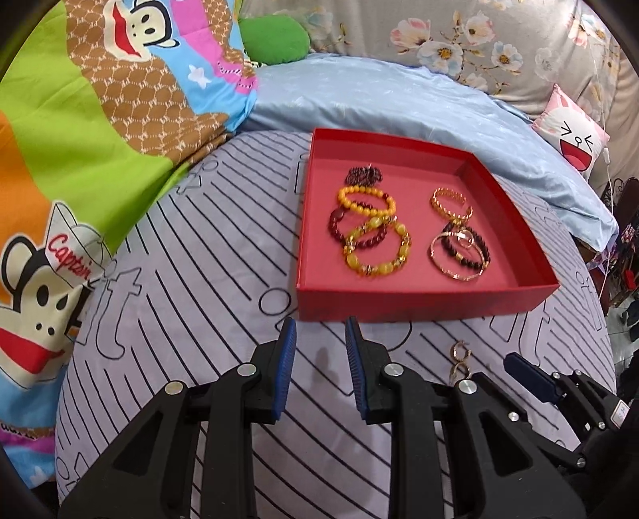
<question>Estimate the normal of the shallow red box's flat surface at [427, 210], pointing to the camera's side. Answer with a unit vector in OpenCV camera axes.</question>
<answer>[0.05, -0.61, -0.79]</answer>
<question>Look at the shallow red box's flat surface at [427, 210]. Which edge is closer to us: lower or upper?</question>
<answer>lower</answer>
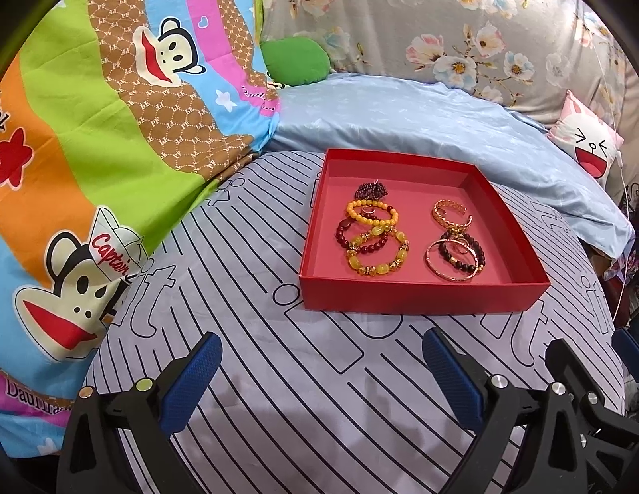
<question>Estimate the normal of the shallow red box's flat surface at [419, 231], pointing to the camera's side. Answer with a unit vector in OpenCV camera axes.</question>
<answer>[-0.04, -0.70, -0.71]</answer>
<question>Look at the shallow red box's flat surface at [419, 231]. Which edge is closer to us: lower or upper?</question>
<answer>lower</answer>
